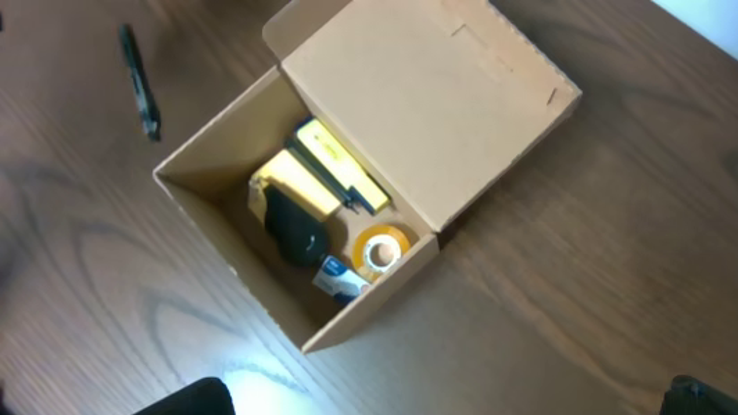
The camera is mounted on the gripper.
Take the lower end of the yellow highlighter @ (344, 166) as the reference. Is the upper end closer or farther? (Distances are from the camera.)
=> farther
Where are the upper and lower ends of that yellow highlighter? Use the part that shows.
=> (302, 124) and (384, 206)
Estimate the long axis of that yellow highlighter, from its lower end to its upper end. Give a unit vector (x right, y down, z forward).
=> [-0.67, -0.69, 0.28]
